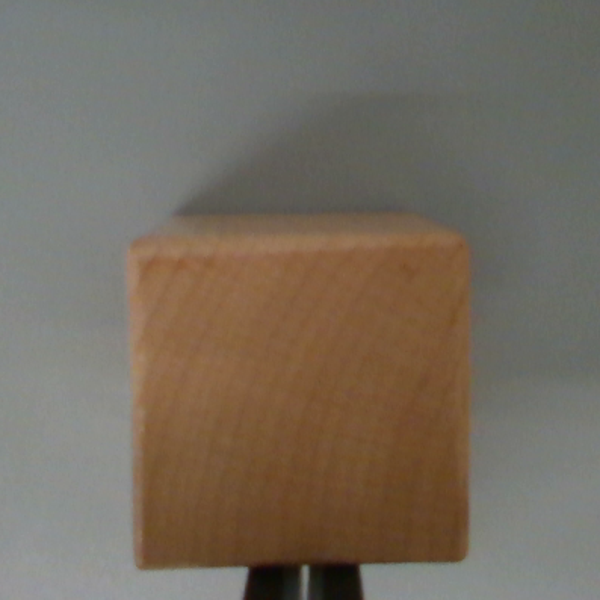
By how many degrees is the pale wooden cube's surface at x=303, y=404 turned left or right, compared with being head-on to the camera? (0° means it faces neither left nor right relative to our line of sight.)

Right by 1 degree

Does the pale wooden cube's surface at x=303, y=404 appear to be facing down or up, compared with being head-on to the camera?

Down

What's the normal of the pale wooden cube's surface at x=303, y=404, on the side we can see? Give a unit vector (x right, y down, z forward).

[0.01, 0.17, -0.99]

